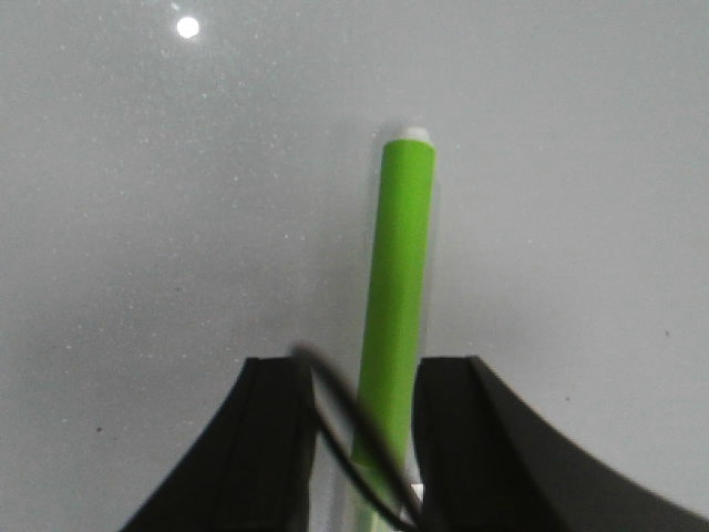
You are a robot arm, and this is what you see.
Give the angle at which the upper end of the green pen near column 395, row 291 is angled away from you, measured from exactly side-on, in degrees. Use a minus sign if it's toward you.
3
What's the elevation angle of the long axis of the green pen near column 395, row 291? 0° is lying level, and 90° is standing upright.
1°.
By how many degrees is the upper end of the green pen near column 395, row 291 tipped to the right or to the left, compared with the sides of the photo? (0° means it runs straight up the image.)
Right by 4°.
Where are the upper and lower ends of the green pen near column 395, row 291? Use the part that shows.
column 408, row 127 and column 383, row 464
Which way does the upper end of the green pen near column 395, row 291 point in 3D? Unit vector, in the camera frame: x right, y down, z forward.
x=0.08, y=-0.99, z=0.09
